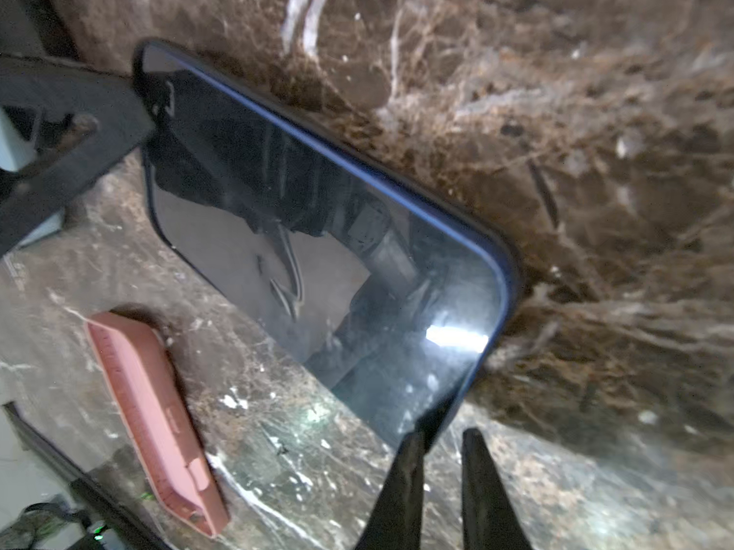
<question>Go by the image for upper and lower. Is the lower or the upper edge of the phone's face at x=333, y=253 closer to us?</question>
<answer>Upper</answer>
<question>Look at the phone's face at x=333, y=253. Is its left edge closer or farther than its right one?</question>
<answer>Farther</answer>
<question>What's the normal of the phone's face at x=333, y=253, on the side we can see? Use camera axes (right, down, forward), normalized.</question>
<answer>[-0.63, 0.33, -0.70]</answer>
